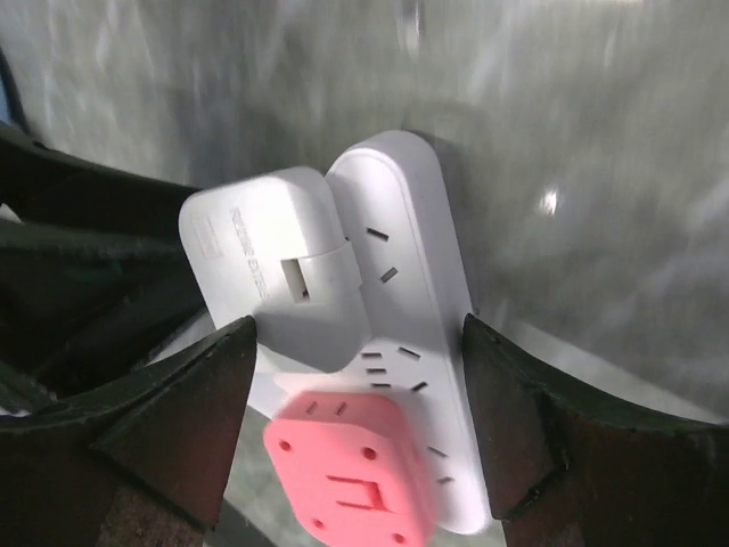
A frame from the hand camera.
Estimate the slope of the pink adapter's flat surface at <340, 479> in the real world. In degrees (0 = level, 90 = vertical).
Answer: 14°
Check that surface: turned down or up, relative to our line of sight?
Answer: down
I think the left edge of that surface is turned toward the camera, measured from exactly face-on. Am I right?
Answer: no
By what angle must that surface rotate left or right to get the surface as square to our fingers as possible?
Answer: turn it 22° right
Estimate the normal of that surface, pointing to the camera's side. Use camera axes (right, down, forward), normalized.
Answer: x=-0.37, y=0.41, z=-0.84
